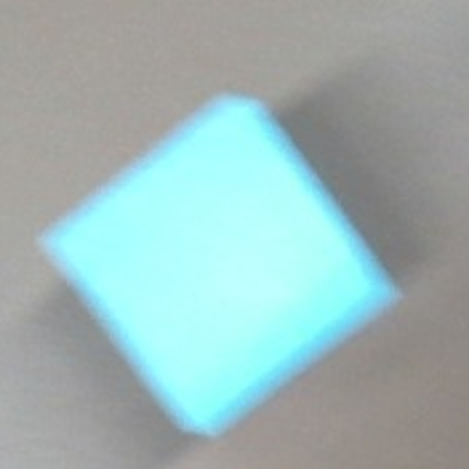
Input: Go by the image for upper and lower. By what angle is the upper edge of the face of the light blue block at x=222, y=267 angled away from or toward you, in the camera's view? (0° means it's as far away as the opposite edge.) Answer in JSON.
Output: {"direction": "away", "degrees": 1}
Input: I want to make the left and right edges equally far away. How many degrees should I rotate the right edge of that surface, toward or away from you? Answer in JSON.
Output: {"turn": "away", "degrees": 5}
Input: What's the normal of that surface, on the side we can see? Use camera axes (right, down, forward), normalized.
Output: (-0.08, -0.04, -1.00)
